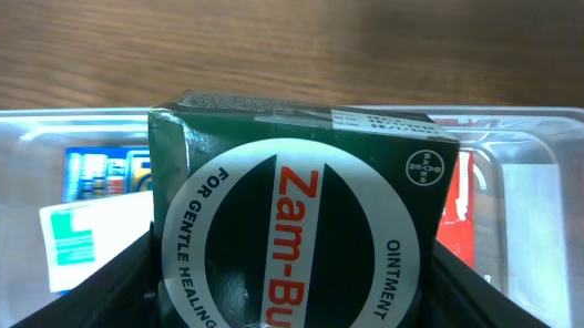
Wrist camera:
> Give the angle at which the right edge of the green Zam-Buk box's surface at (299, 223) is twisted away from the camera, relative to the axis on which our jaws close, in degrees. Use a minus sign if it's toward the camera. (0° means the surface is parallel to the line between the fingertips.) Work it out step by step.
Normal (right, down, forward): x=-0.02, y=0.27, z=-0.96
Line between the fingertips: x=1.00, y=0.01, z=0.01
Result: -1
